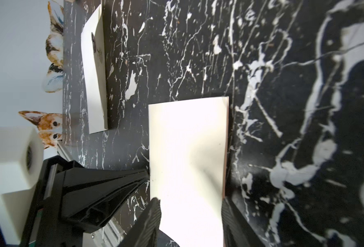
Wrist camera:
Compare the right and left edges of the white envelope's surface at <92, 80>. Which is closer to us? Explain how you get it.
Normal (right, down, forward): x=-0.70, y=0.04, z=-0.71
Result: right

